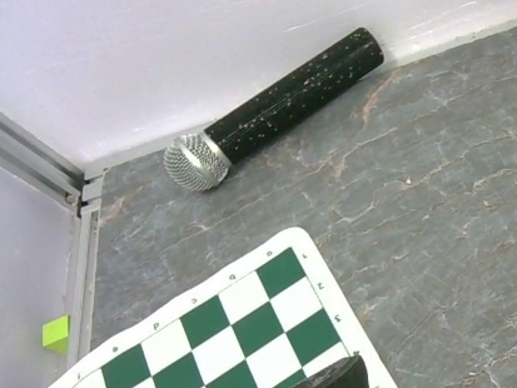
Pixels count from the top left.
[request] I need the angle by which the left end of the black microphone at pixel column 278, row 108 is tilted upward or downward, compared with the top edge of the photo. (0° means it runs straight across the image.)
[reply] 35 deg down
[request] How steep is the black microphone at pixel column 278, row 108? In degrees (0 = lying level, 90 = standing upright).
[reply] 3 deg
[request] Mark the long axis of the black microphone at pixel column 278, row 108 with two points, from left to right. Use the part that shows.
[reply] column 174, row 180 and column 376, row 40
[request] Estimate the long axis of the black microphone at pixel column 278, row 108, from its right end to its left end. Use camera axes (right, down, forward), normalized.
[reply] x=-0.77, y=0.63, z=-0.02
